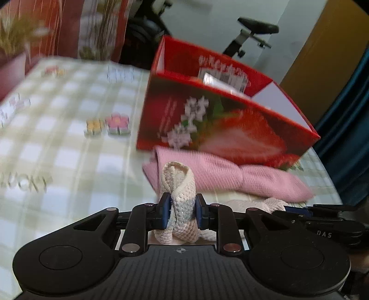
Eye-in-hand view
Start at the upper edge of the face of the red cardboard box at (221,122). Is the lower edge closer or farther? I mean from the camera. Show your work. Normal (right, down, forward): (0.04, 0.73, -0.68)
Result: Farther
